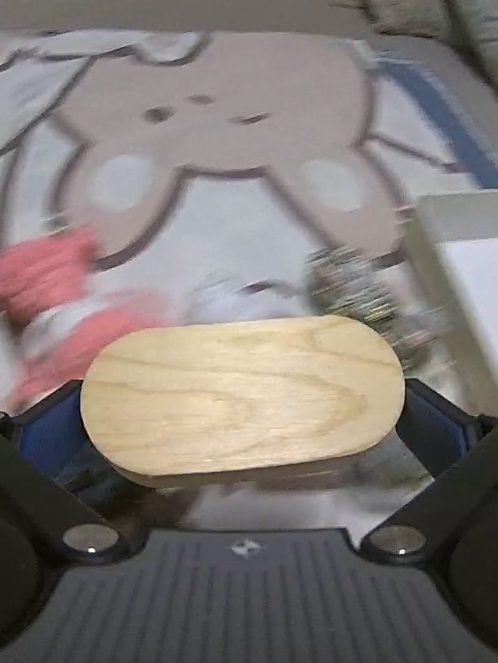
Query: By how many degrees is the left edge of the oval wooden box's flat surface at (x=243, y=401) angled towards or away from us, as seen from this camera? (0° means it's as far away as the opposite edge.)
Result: towards us by 2 degrees
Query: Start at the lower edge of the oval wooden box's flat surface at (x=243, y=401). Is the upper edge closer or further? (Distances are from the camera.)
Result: further
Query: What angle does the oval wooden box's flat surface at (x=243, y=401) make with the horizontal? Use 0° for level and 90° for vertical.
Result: 6 degrees
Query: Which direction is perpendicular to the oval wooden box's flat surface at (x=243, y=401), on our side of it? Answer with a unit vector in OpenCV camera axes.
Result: x=0.04, y=-0.55, z=-0.83
